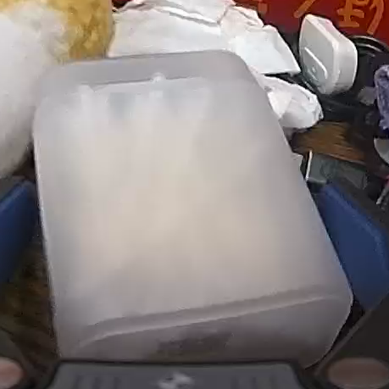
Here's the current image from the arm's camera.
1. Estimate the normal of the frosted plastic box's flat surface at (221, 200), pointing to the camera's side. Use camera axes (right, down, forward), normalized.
x=-0.03, y=-0.60, z=-0.80
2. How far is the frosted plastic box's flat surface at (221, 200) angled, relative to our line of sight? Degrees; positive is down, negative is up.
-36
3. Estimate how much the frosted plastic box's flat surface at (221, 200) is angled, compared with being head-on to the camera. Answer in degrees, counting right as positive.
0
